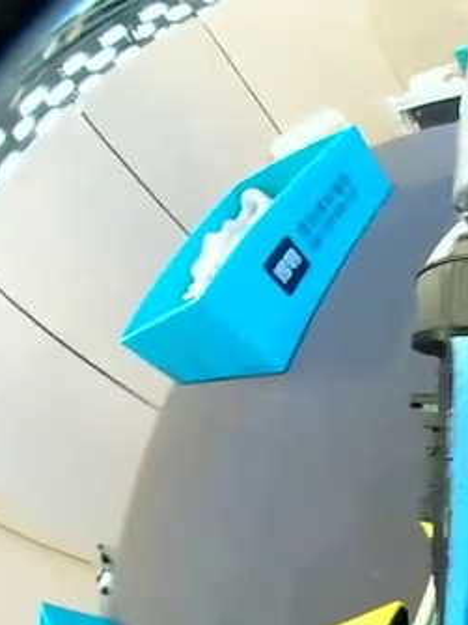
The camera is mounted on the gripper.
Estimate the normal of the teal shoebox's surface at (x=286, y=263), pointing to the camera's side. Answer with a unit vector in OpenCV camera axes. x=0.54, y=-0.13, z=-0.83
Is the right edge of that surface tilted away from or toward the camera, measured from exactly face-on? away
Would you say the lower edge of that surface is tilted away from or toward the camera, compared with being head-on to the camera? toward
